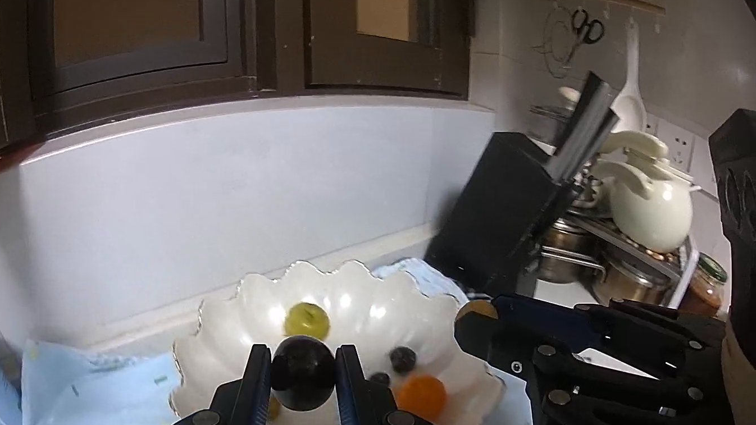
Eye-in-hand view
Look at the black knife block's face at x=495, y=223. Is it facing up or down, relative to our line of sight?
down
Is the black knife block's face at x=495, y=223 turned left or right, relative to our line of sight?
left
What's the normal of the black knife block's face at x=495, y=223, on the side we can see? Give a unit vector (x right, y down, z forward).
[-0.74, 0.21, -0.64]
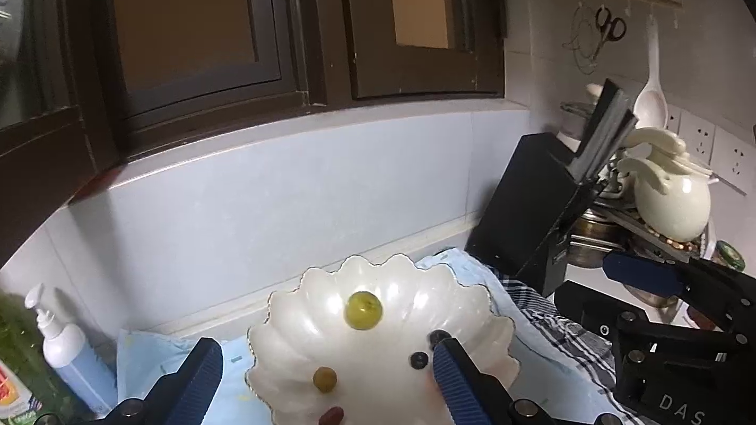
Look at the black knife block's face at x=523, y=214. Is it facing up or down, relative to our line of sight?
down
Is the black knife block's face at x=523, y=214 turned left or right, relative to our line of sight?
left
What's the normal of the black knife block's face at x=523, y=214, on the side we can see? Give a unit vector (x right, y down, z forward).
[-0.84, 0.27, -0.48]
